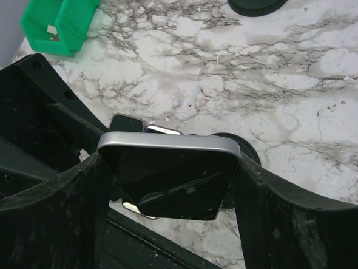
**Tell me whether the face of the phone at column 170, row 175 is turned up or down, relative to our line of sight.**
Down.

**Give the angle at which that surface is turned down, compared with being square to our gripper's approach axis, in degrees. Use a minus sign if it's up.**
5

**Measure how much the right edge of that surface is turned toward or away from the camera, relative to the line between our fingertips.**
3 degrees toward the camera.

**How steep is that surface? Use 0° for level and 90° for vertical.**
70 degrees.

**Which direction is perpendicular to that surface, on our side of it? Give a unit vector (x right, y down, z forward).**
x=-0.05, y=0.83, z=-0.55

